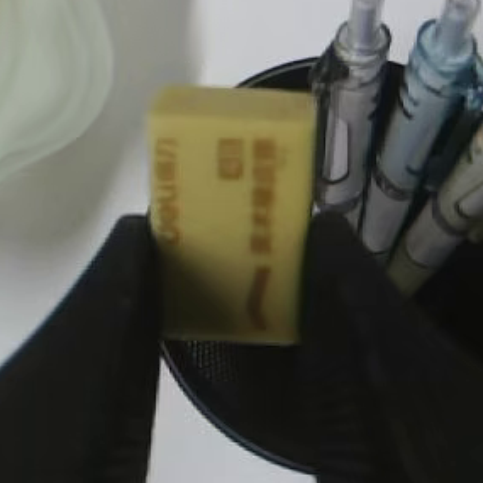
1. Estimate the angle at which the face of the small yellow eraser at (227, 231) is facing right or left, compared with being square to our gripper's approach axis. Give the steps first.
Normal (right, down, forward): [-0.03, 0.62, -0.78]
Fingers: [-0.03, -0.55, 0.83]
Result: 3° left
